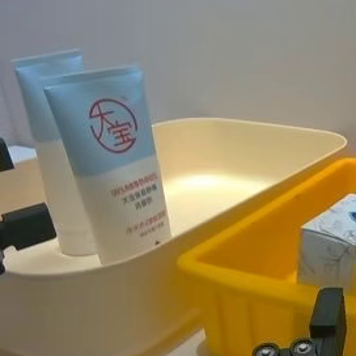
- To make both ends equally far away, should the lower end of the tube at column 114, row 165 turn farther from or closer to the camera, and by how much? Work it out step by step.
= Ends: lower column 138, row 256; upper column 90, row 69
Axis, upper to lower (right, down, forward): (0.19, 0.97, 0.13)
Result: turn it closer to the camera by 5 deg
